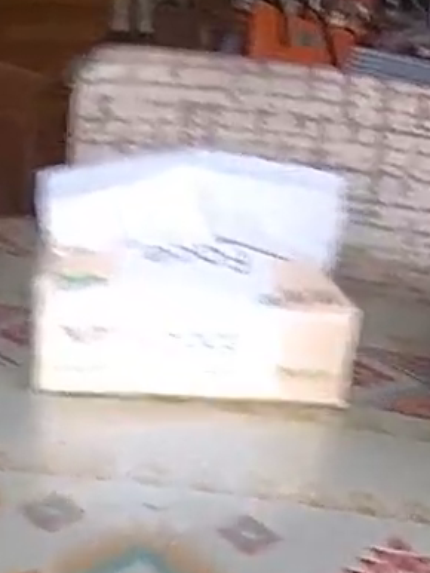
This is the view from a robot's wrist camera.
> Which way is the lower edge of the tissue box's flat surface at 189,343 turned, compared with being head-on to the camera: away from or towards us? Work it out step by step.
Normal (right, down, forward): [0.15, 0.30, -0.94]
Result: Away.
